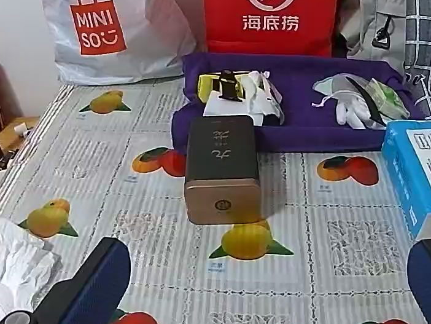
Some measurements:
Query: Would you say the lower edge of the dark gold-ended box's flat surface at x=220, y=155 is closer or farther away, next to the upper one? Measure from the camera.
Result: closer
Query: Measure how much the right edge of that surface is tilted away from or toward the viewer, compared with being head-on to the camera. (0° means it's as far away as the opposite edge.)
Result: 4° toward
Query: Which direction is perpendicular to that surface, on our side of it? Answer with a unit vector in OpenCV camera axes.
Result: [-0.06, -0.71, -0.70]
